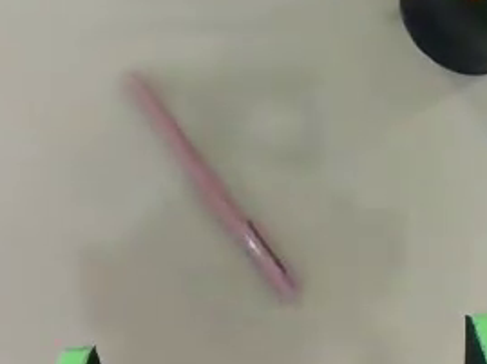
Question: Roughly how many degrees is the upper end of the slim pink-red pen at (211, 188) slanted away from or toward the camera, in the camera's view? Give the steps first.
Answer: Ends: upper (129, 76); lower (295, 298)
Axis, lower to upper (right, down, forward): (-0.60, -0.80, 0.01)
Result: Away from the camera by 2 degrees.

